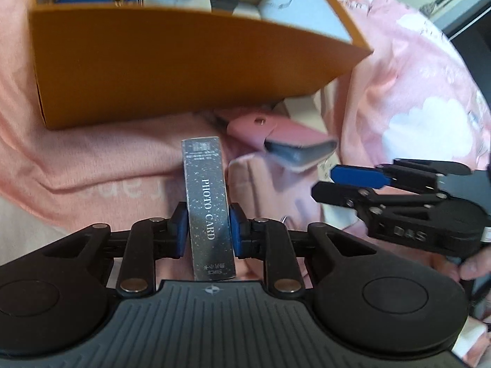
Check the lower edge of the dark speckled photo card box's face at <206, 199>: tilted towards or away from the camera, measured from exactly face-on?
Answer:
Towards.
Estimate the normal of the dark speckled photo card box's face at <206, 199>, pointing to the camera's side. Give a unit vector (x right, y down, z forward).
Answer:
(0.16, -0.32, -0.93)
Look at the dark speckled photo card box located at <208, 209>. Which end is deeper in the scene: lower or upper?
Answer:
Upper.
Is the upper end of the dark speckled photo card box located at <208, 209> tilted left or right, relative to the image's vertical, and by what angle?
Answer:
7 degrees left.
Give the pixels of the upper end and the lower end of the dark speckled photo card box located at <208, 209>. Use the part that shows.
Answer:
<199, 137> and <217, 280>
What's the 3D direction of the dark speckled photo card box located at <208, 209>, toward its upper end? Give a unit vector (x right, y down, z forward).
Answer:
(-0.17, -0.94, 0.29)
